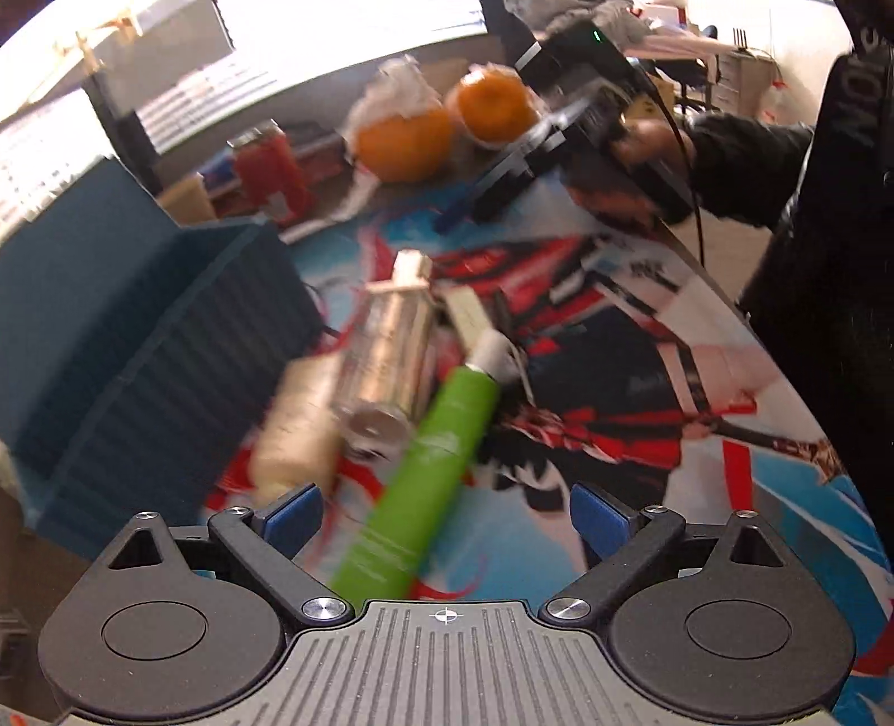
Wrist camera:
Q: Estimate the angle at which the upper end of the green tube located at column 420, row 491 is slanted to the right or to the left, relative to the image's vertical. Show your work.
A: Ends: upper column 481, row 371; lower column 358, row 609
Result: 27° to the right
